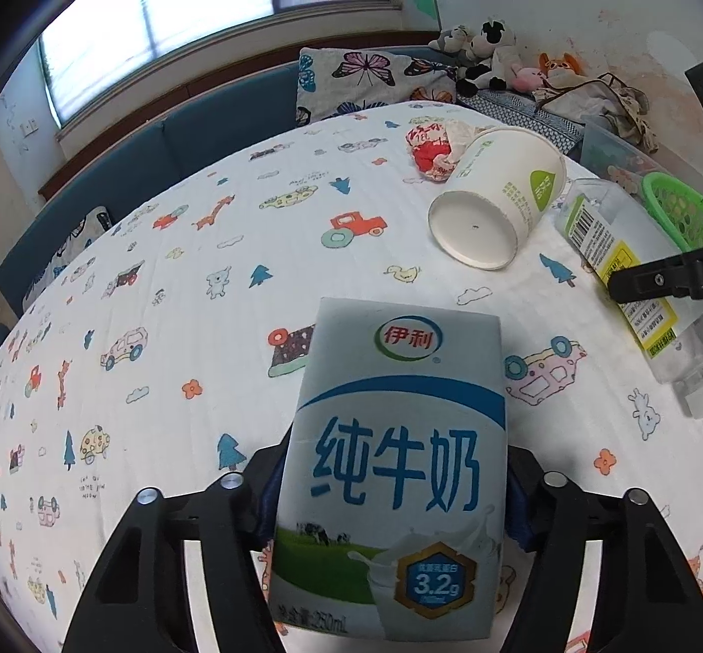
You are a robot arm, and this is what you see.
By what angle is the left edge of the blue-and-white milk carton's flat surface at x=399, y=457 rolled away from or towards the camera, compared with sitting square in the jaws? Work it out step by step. Normal (right, down, forward): (-0.07, -0.59, -0.80)
Line between the fingertips: (0.99, 0.00, -0.11)
Result: 1 deg towards.
